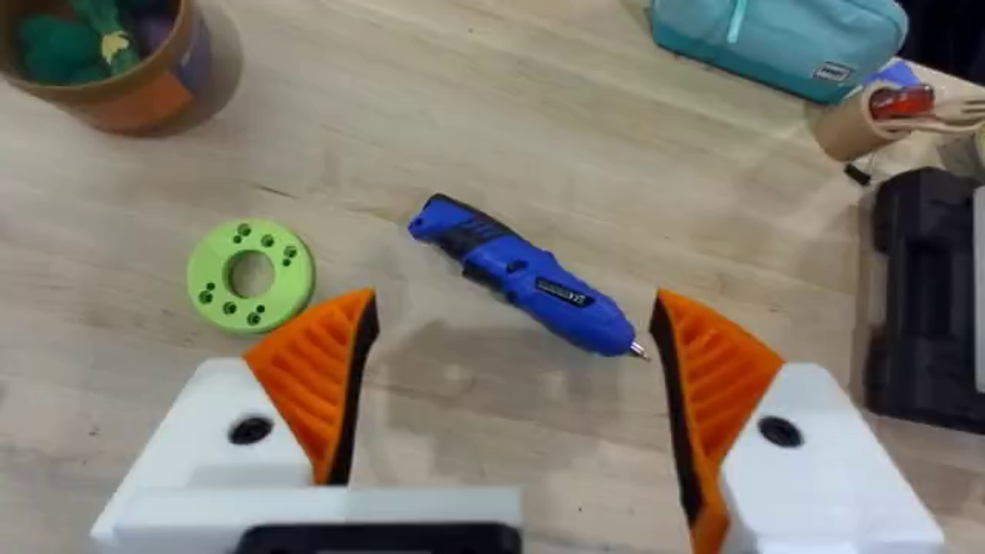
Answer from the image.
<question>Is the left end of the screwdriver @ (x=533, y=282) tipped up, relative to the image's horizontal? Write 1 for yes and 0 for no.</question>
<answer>1</answer>
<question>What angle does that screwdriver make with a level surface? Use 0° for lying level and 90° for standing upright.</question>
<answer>6°.</answer>
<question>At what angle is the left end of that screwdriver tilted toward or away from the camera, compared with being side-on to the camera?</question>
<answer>Away by 1°.</answer>
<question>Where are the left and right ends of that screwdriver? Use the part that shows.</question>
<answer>(x=422, y=205) and (x=648, y=361)</answer>
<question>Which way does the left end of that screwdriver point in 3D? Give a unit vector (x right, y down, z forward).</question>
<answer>x=-0.82, y=-0.57, z=0.09</answer>
